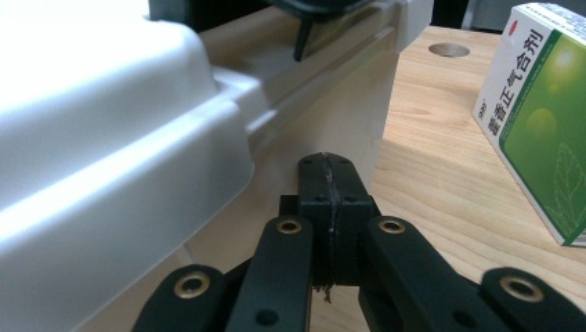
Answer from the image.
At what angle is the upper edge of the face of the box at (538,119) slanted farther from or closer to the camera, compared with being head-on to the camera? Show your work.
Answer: Normal (right, down, forward): (-1.00, -0.01, 0.10)
Result: farther from the camera by 4 degrees
